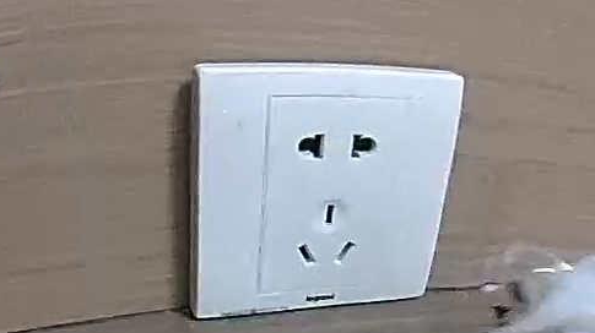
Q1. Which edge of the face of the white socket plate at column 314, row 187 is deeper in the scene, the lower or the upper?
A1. The lower edge

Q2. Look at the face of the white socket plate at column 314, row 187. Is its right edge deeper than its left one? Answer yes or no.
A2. Yes

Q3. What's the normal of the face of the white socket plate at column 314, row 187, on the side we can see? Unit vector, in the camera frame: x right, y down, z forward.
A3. x=0.33, y=0.30, z=-0.90

